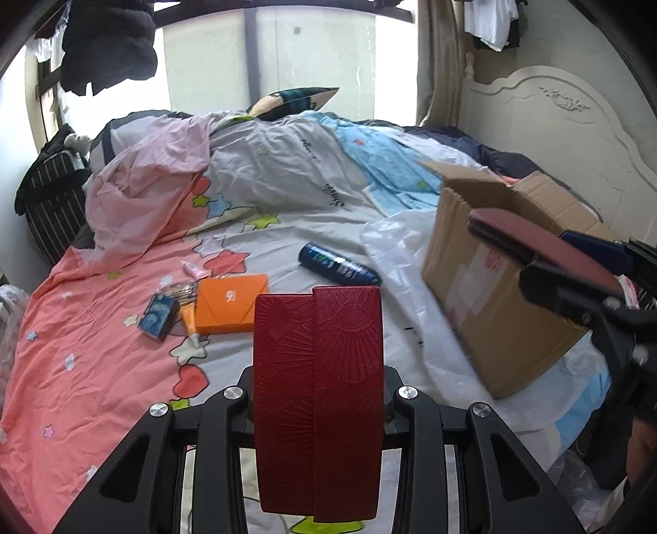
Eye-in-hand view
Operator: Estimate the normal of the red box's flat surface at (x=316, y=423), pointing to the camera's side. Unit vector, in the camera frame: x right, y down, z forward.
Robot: (-0.03, -0.37, -0.93)
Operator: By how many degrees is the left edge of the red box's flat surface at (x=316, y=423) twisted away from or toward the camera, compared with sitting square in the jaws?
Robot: 4° away.
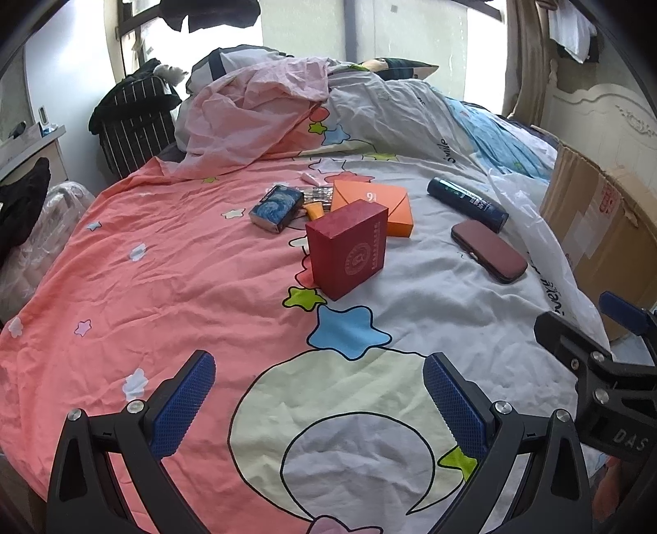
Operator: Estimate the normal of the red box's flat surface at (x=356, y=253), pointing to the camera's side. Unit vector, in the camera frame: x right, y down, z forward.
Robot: (0.64, 0.46, -0.62)
